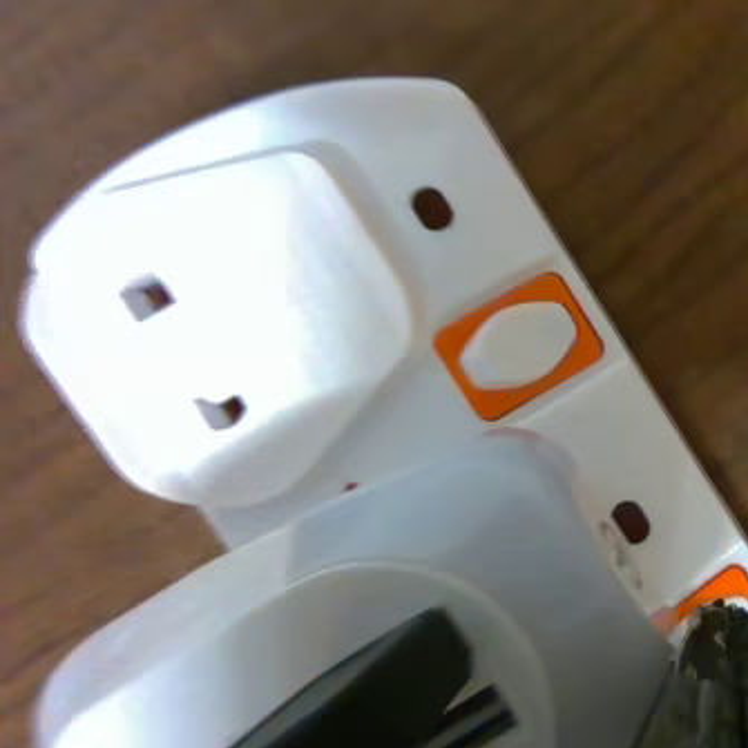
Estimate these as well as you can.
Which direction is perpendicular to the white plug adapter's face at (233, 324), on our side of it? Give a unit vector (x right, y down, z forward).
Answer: [-0.36, 0.04, -0.93]
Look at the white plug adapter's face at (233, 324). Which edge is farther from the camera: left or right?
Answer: left
